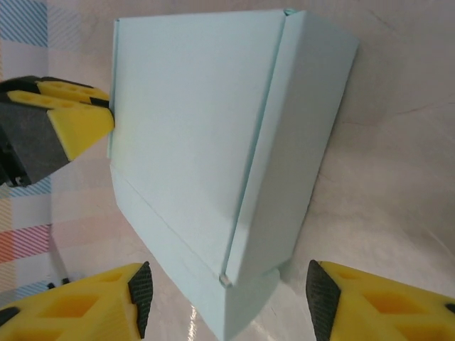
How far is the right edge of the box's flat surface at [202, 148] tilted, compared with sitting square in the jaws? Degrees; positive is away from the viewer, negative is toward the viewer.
-49

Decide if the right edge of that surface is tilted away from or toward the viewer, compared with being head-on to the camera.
Toward.

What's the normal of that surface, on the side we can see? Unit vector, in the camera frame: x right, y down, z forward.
[-0.76, 0.07, -0.65]

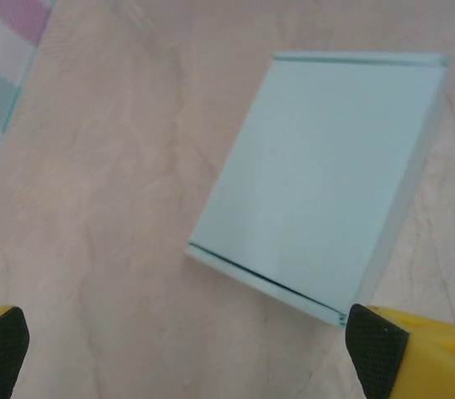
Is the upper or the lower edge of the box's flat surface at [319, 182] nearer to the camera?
Lower.

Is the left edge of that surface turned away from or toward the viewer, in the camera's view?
Away.

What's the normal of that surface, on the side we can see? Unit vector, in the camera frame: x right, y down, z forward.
[-0.39, -0.31, -0.87]

